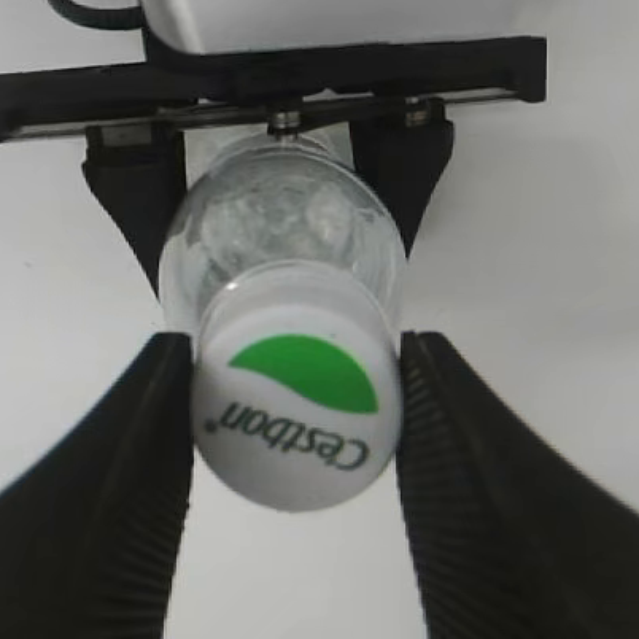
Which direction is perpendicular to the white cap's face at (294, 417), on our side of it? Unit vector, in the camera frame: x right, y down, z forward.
x=0.02, y=0.30, z=-0.95
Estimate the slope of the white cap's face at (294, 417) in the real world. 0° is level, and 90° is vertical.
6 degrees
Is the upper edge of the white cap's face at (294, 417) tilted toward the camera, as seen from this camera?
Yes
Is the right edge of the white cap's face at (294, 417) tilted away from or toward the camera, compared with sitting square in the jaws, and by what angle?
1 degree toward
